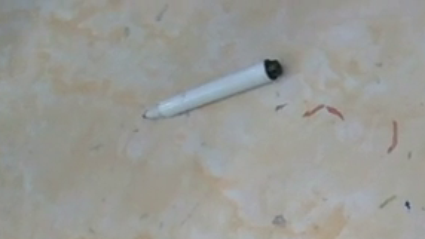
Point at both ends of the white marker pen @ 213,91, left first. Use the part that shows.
145,117 and 281,66
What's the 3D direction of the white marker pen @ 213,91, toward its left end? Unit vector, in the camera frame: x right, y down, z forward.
[-0.79, 0.28, 0.55]
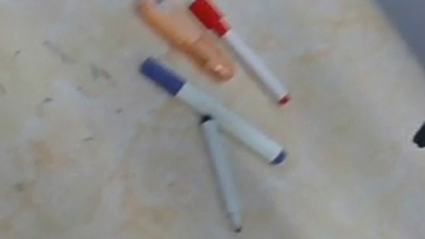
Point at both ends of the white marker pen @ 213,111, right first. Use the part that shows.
284,159 and 142,63
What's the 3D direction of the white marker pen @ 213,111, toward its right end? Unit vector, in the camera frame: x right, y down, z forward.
[0.80, 0.54, 0.27]
